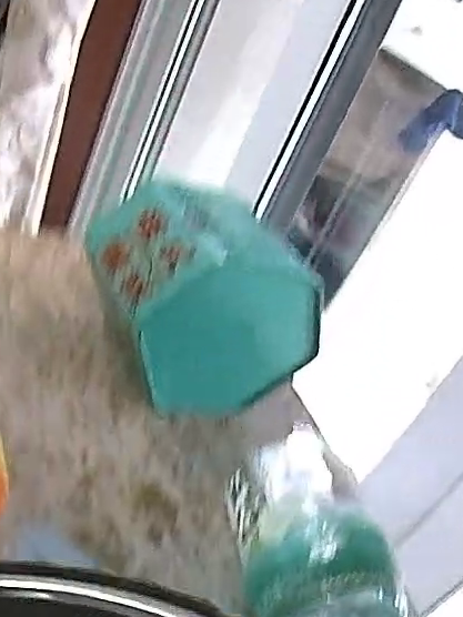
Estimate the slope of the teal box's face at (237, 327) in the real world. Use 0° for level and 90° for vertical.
88 deg
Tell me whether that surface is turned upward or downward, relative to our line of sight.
Down
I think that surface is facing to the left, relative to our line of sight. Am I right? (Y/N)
N
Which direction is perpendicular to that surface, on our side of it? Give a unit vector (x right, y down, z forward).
(0.41, 0.57, -0.72)
